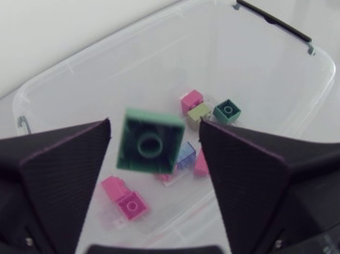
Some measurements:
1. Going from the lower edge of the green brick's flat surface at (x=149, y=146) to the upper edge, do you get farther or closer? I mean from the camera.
closer
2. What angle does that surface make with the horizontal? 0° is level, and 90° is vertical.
48°
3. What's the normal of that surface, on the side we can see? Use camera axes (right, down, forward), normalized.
(0.15, 0.31, -0.94)
